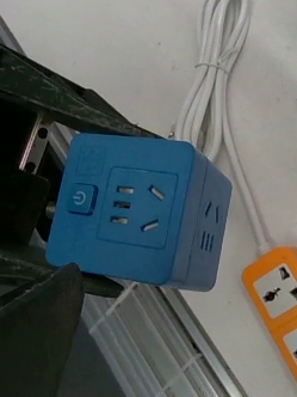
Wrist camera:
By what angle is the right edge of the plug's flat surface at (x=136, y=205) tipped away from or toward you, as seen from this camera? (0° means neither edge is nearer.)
toward me by 27 deg
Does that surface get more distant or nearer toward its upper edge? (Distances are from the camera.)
more distant
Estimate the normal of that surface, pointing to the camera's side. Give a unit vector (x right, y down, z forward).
(-0.42, -0.22, -0.88)
